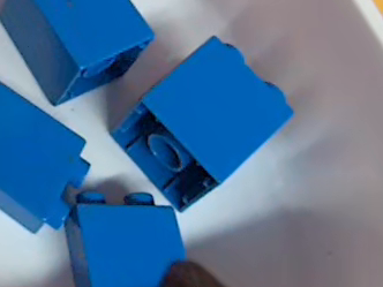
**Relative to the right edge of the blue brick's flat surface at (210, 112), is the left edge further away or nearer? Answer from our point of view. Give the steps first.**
Normal (right, down, forward): [0.38, -0.35, -0.86]
Result: Nearer

